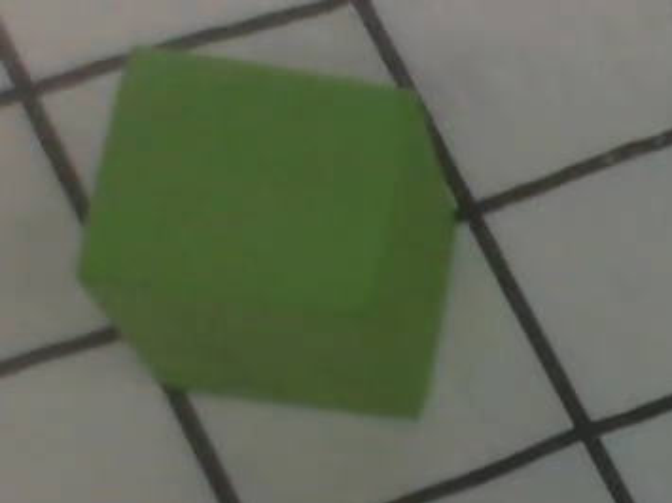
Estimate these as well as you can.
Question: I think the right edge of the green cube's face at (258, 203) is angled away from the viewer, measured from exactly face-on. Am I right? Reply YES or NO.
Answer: NO

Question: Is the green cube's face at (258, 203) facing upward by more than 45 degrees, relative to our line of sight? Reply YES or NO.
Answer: NO

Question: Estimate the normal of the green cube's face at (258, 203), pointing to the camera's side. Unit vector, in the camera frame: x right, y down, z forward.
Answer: [-0.17, -0.46, -0.87]

